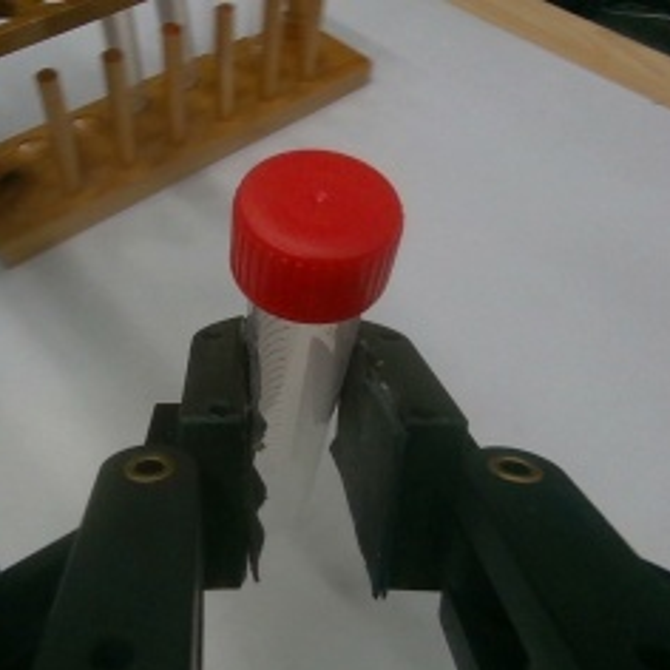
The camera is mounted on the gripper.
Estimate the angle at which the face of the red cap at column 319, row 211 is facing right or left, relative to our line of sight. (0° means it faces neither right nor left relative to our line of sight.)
right by 9 degrees
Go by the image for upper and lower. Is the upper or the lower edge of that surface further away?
the upper edge
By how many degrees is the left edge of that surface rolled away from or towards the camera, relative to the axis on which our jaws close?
0 degrees
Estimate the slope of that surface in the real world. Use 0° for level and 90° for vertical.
4 degrees
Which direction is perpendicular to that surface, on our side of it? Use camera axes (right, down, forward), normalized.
x=0.15, y=-0.53, z=-0.83
